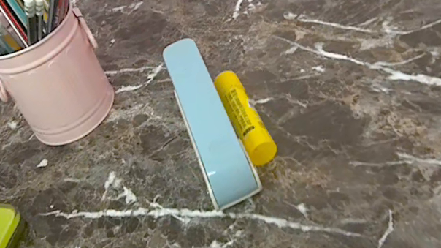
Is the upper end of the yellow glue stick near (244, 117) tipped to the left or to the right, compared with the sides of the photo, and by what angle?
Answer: 26 degrees left
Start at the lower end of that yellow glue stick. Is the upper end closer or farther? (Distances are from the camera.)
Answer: Farther
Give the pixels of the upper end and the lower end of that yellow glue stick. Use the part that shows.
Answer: (222, 72) and (267, 163)
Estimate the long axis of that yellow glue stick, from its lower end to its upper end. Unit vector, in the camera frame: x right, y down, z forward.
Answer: x=-0.32, y=-0.68, z=0.66
